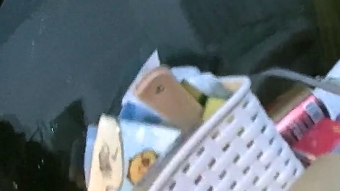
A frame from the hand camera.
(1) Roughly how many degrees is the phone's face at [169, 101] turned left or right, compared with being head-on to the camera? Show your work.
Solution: Normal (right, down, forward): x=0.07, y=0.29, z=-0.95
Result: 4° right
